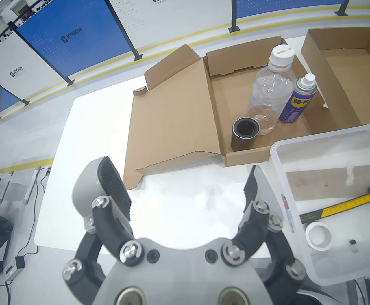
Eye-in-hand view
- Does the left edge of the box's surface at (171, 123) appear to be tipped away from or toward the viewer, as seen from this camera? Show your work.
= Normal (right, down, forward): [-0.47, -0.36, -0.80]
Result: away
